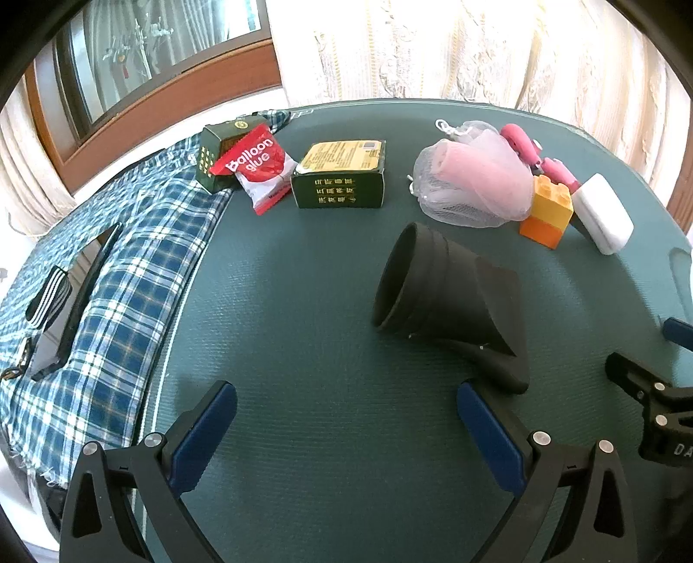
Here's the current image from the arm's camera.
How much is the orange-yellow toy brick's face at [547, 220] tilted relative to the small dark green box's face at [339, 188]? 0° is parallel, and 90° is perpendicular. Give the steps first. Normal (right, down, forward): (-0.49, 0.70, -0.52)
Other normal: (-0.16, 0.78, -0.61)
Result: 20 deg
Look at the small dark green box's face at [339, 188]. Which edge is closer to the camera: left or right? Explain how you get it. Normal (right, down, forward): (-0.16, 0.78, -0.61)
Result: Right
